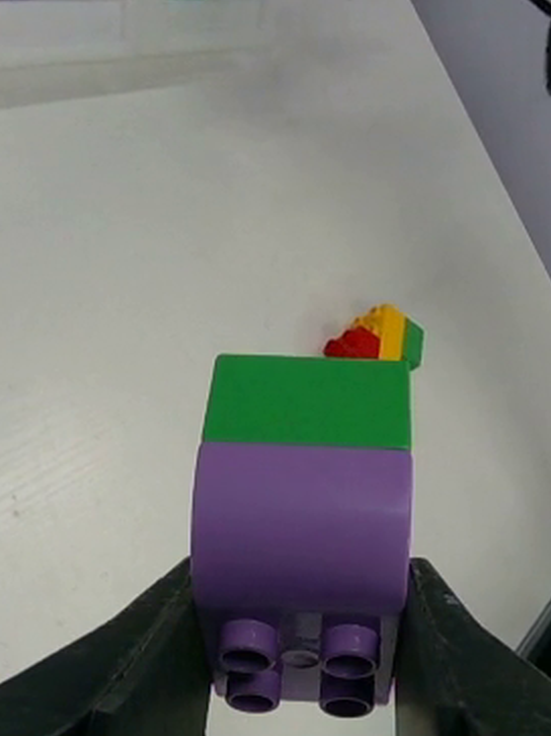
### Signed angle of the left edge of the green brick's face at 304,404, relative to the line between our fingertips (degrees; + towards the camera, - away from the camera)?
1

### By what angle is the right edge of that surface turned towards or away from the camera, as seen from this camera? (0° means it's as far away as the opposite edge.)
1 degree towards

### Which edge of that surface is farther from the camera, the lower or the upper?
upper

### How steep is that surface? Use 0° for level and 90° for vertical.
44 degrees

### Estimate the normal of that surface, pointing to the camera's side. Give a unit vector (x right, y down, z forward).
[-0.04, -0.70, -0.71]

